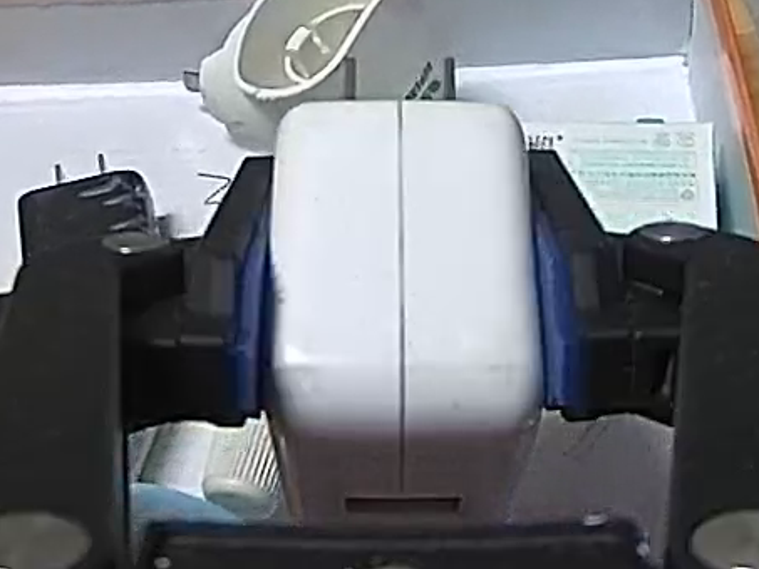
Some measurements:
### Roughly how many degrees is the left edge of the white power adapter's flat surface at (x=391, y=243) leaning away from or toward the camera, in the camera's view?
0°

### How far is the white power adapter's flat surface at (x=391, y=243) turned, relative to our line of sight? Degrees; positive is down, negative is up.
-40

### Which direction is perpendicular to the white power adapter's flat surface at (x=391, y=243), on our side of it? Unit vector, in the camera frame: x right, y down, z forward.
(-0.01, -0.62, -0.78)

